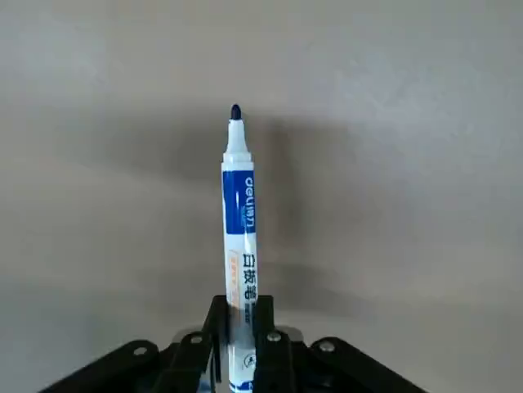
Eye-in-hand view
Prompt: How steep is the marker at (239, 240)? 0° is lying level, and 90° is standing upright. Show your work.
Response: Ends: upper (235, 104); lower (243, 392)
Axis, lower to upper (right, down, forward): [-0.03, -1.00, -0.02]
Up: [-0.16, 0.20, -0.97]
Result: 10 degrees

